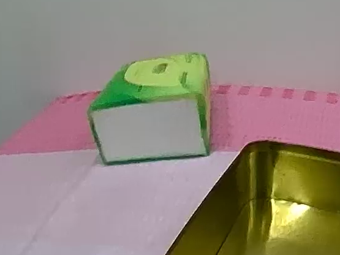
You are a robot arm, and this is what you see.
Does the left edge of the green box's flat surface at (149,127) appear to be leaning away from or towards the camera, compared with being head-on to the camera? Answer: Away.
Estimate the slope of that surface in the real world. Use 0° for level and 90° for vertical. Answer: 88 degrees.
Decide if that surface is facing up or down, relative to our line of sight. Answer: Down.
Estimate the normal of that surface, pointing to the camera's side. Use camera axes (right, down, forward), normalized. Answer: [-0.11, 0.41, -0.91]
